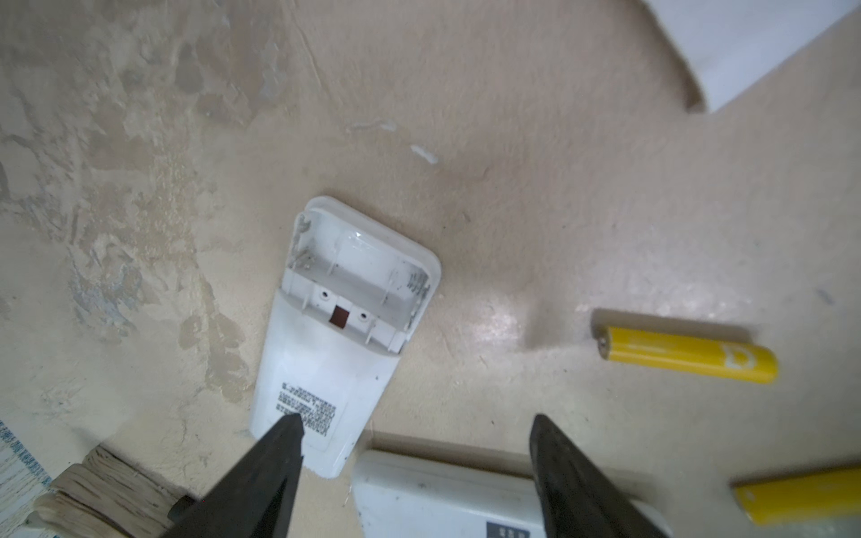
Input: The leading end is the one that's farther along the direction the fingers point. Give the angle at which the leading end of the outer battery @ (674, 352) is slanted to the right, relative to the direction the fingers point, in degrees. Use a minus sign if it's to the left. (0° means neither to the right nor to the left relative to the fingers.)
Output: -74
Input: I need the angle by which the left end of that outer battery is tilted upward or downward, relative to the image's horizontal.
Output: Upward by 9°
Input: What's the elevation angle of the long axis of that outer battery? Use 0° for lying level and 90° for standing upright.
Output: 1°
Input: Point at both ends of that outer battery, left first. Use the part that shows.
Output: (598, 340) and (778, 368)
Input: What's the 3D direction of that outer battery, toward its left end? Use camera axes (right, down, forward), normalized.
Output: [-0.98, -0.10, 0.18]
